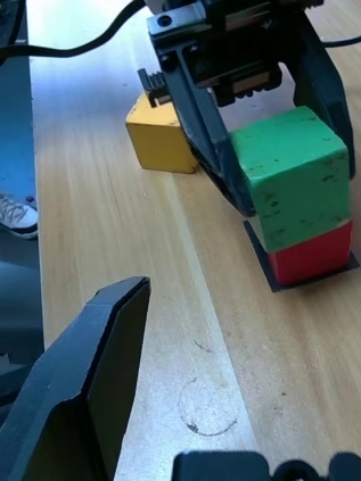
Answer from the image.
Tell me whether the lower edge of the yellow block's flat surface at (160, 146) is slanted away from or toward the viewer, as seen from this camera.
away from the viewer
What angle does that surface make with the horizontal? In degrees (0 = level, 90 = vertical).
89°
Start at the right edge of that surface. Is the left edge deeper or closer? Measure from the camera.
deeper
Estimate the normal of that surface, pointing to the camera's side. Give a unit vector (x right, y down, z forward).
x=-0.36, y=0.77, z=-0.53
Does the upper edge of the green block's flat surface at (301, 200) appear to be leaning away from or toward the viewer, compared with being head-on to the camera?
toward the viewer
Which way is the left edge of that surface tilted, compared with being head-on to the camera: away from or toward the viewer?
toward the viewer
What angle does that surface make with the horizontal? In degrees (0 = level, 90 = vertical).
83°
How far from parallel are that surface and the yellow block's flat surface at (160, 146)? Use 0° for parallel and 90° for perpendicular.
35°
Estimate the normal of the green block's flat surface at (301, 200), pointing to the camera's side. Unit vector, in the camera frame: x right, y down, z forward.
x=0.20, y=0.64, z=-0.74
